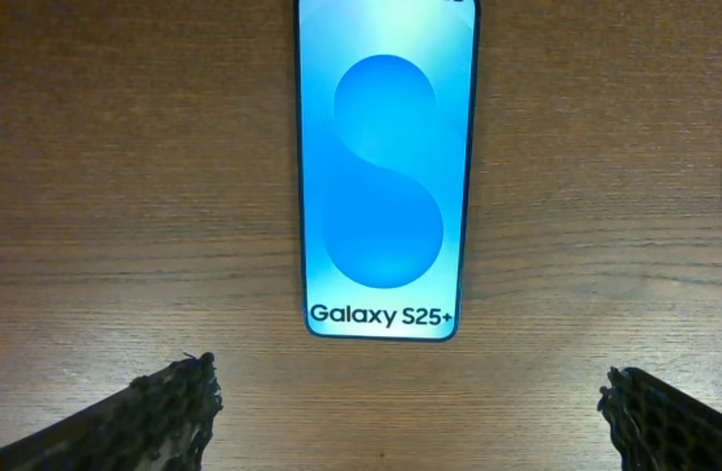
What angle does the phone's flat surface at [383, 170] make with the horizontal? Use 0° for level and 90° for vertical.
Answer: 1°
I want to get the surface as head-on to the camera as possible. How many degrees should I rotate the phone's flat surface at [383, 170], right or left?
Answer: Turn it 5° right
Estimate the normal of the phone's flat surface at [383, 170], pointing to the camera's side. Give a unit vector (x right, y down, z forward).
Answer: x=-0.13, y=0.26, z=-0.96
